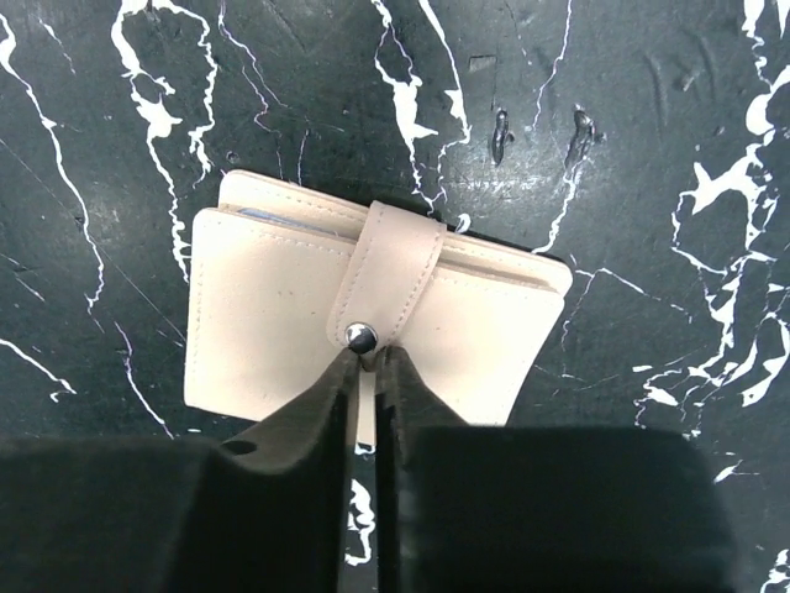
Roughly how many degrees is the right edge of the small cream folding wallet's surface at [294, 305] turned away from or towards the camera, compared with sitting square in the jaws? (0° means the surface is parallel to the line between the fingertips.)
towards the camera by 1 degree
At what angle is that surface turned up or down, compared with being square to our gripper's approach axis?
up by 21 degrees
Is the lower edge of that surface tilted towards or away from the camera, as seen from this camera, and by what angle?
away from the camera by 30 degrees
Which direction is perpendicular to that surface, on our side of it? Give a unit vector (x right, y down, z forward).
(0.01, 0.48, -0.88)
